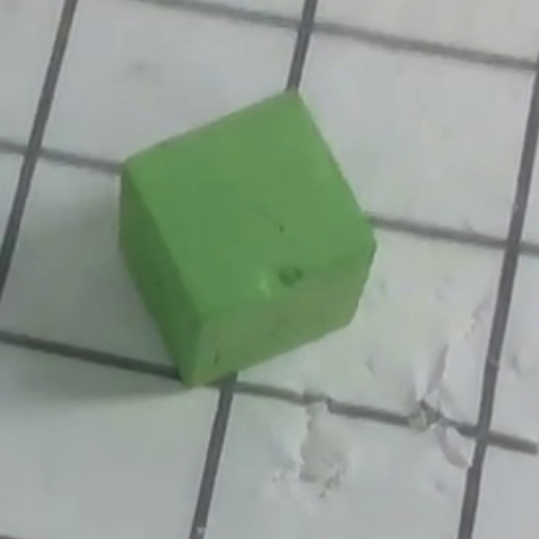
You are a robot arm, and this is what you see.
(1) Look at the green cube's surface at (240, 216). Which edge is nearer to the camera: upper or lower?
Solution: The lower edge.
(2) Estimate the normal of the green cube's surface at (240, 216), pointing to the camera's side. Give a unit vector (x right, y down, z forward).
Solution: [0.10, -0.38, -0.92]
